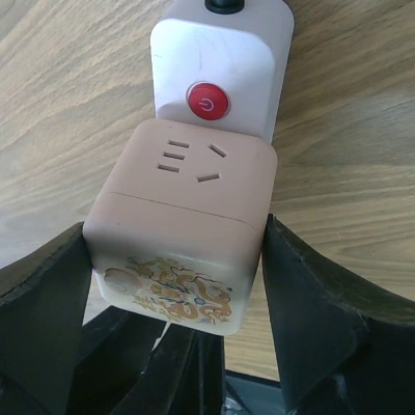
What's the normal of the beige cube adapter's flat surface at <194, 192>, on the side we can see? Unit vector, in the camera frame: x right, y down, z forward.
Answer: [0.02, -0.60, -0.80]
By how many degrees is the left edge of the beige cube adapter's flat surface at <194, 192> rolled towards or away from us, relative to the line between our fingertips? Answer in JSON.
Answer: {"direction": "none", "degrees": 0}
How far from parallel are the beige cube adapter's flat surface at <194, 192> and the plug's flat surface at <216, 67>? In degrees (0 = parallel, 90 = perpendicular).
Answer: 83°
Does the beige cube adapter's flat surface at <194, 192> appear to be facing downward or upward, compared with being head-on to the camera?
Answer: Up
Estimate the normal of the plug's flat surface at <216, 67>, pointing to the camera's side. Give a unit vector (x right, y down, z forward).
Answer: [-0.33, 0.67, -0.67]
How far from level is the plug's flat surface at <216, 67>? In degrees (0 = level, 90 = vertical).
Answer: 9°
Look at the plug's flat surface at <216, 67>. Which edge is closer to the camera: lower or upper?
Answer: Upper
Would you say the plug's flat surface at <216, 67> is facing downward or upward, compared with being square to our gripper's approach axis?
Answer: Up
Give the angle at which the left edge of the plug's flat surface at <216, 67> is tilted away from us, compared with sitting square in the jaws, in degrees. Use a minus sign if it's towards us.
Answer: 21
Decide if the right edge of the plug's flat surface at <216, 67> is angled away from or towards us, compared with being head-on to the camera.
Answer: Towards
